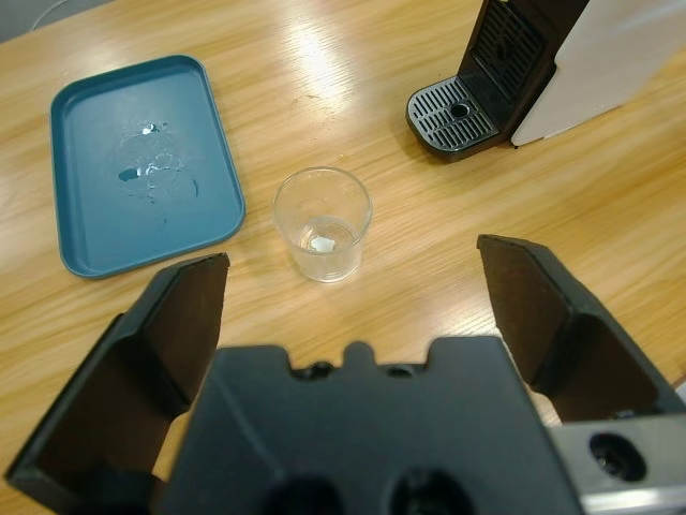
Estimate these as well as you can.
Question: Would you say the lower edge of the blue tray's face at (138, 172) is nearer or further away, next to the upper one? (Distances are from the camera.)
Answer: nearer

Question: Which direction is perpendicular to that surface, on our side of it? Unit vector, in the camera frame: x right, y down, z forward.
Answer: [0.01, -0.33, -0.94]

